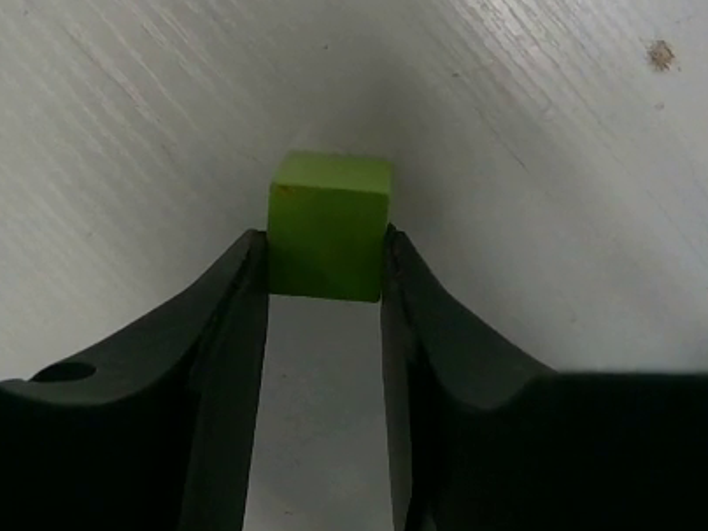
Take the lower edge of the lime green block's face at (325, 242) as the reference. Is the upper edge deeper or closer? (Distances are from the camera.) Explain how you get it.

Normal (right, down, forward): (-0.04, 0.38, -0.92)
Result: Closer

